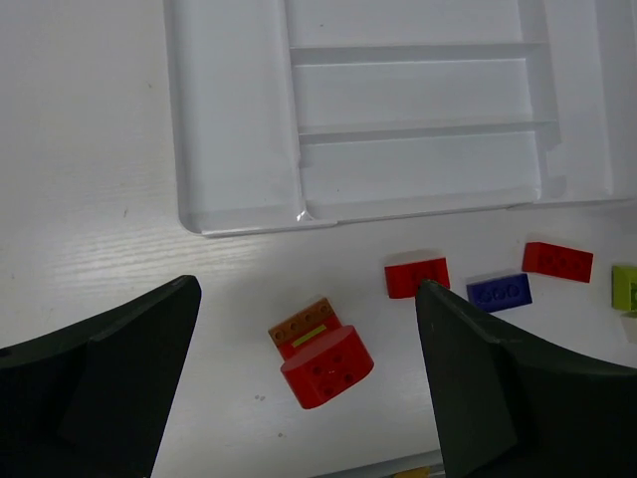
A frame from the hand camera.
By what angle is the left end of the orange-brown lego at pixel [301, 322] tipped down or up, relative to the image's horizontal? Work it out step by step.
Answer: Ends: left [272, 339]; right [330, 305]
Result: 31 degrees down.
